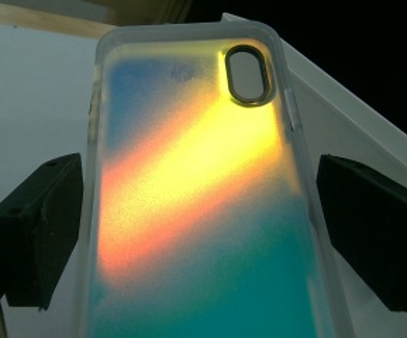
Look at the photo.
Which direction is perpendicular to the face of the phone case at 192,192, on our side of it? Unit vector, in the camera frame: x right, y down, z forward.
(0.10, -0.42, -0.90)
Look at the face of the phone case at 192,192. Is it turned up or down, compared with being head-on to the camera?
up
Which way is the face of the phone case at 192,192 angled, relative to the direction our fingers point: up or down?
up
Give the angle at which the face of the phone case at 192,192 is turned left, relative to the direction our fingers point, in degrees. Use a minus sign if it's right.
0
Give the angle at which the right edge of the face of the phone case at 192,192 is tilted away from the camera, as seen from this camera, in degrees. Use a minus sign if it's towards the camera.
4
